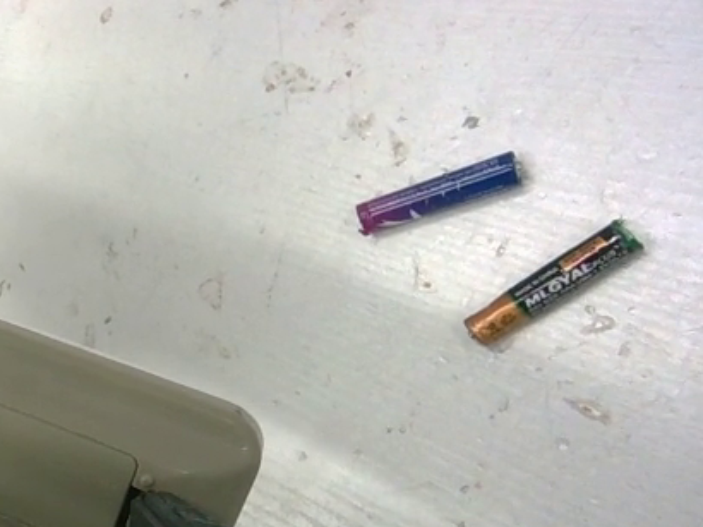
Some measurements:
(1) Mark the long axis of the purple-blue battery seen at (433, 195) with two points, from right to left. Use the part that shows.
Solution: (518, 166) and (357, 221)
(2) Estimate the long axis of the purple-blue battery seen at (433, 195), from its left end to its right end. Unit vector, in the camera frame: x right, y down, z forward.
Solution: x=0.92, y=-0.27, z=-0.28
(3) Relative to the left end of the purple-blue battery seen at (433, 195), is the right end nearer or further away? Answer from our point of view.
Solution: nearer
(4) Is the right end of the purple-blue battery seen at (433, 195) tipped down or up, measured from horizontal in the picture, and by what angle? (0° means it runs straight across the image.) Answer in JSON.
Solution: {"direction": "up", "degrees": 19}
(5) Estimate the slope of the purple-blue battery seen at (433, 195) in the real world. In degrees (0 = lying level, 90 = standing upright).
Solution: 0°
